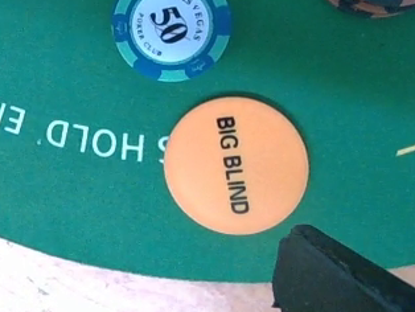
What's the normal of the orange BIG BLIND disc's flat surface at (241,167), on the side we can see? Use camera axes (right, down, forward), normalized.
x=0.05, y=0.14, z=-0.99
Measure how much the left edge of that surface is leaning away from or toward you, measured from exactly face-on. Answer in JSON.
{"direction": "toward", "degrees": 6}
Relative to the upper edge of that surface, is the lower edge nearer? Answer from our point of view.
nope
